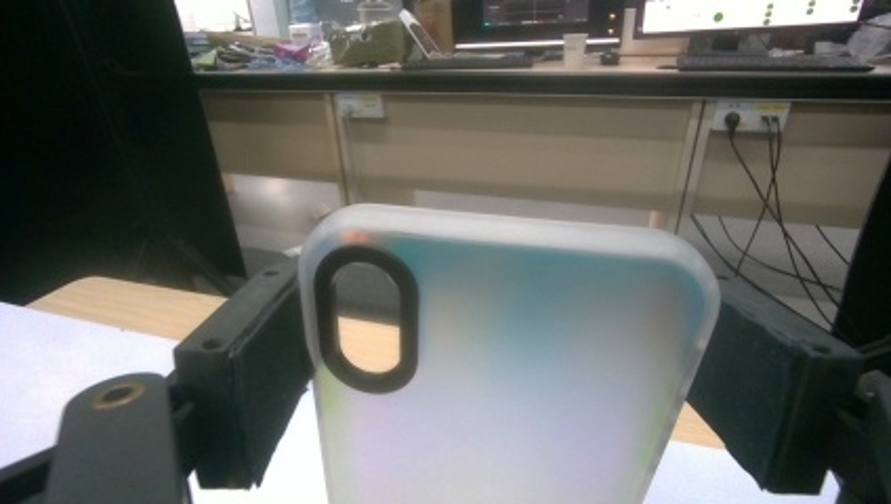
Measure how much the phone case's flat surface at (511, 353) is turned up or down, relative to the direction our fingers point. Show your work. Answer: Normal (right, down, forward): (-0.10, 0.41, -0.91)
Fingers: (0.00, -0.31, 0.95)
Result: 7° down
